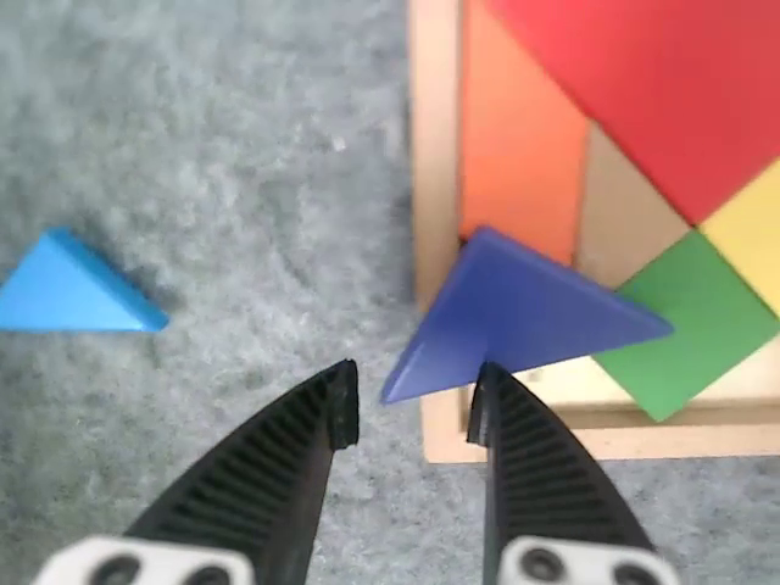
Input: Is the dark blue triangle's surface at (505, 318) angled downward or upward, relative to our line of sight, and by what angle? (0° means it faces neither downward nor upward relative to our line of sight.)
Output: downward by 26 degrees
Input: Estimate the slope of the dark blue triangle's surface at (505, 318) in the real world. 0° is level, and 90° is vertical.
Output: 2 degrees
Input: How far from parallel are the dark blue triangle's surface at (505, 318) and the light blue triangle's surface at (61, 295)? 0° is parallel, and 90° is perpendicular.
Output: 6 degrees
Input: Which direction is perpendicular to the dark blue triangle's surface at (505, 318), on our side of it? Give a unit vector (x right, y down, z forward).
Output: [-0.06, 0.39, -0.92]
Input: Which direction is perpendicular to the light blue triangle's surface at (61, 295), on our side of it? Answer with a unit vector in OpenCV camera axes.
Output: [-0.06, 0.29, -0.95]
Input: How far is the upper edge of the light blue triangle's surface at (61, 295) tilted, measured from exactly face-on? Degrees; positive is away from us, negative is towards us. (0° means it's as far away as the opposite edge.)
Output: -21
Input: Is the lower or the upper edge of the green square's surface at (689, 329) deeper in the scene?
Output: the lower edge
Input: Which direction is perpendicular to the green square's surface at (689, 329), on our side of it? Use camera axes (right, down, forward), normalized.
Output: [-0.10, 0.37, -0.93]
